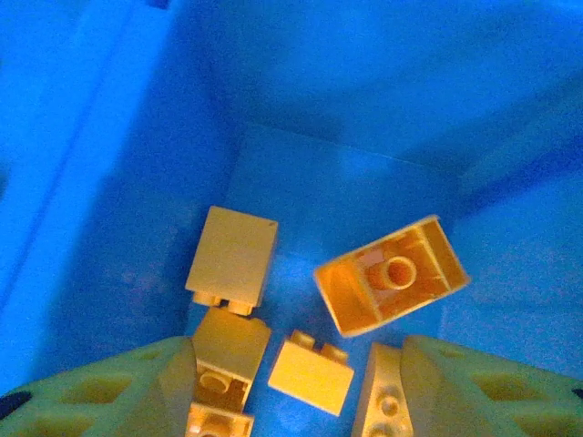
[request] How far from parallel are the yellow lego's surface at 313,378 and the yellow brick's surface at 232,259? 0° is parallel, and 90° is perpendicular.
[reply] 1 deg
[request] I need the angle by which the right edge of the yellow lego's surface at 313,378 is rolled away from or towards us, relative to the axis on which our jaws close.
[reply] 3 deg away
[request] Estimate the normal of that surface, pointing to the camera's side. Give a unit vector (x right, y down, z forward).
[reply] x=0.03, y=-0.26, z=-0.97
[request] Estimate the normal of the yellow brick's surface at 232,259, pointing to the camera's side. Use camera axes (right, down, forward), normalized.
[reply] x=0.04, y=-0.25, z=-0.97
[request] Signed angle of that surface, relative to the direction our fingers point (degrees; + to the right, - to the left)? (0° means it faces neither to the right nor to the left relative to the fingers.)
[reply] 4
